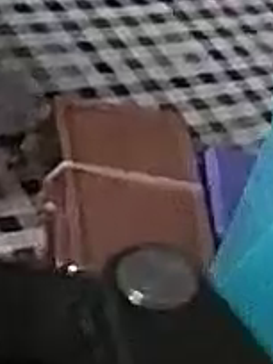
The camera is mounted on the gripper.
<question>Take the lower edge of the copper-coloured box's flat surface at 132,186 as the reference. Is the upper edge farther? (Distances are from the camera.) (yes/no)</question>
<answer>yes</answer>
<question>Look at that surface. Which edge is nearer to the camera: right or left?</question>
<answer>left</answer>
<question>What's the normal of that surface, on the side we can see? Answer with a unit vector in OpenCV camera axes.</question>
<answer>(0.36, -0.74, -0.56)</answer>
